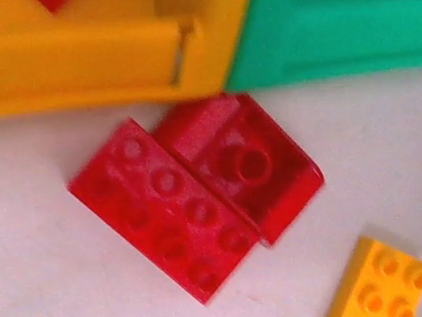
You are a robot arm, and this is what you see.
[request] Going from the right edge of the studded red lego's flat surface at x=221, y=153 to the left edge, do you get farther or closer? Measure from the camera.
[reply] Closer
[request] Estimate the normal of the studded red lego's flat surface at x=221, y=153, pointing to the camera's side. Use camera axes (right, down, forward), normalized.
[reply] (0.29, 0.04, -0.96)
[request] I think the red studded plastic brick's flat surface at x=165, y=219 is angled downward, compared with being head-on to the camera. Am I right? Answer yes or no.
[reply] Yes
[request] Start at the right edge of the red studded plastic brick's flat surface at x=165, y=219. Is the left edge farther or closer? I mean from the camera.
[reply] Closer
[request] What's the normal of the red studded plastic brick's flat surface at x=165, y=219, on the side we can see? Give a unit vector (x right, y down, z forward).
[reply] (0.26, 0.07, -0.96)
